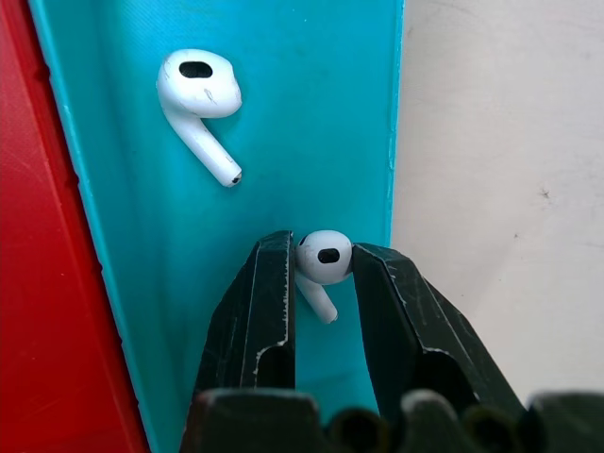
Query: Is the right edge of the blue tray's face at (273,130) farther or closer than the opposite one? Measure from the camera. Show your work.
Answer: Normal (right, down, forward): x=0.31, y=0.33, z=-0.89
Result: Farther
